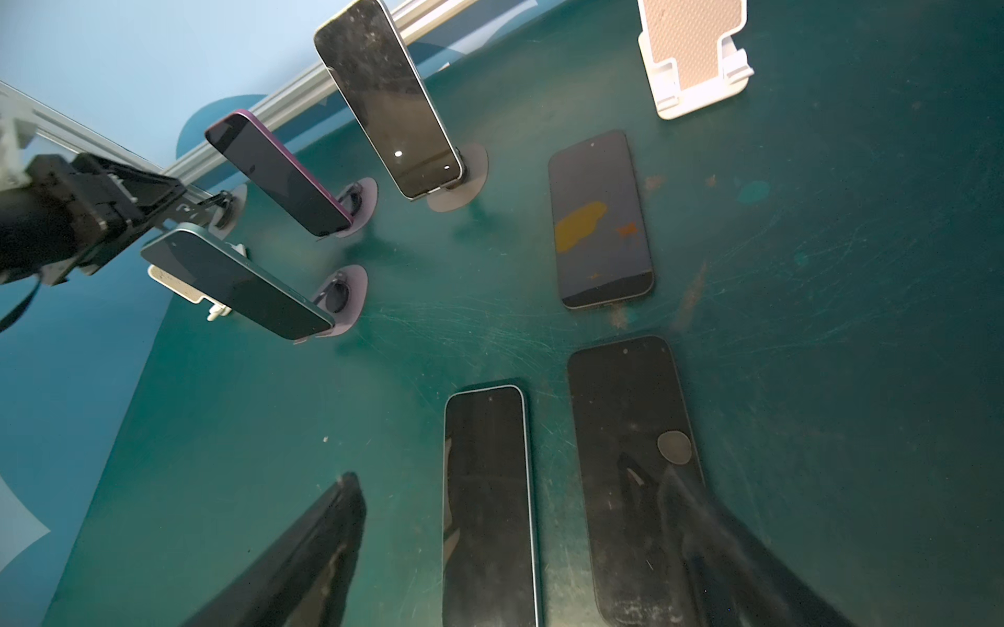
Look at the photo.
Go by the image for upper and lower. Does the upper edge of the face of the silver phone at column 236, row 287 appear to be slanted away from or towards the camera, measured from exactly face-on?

Towards

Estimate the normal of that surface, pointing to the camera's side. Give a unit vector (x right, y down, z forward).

(0.00, 0.84, -0.54)

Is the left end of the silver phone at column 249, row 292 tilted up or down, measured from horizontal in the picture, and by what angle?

33° up

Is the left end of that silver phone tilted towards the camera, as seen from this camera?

Yes

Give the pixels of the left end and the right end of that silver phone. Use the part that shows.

column 156, row 233 and column 323, row 340

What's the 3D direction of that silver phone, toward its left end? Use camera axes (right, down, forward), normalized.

(-0.38, -0.50, -0.78)

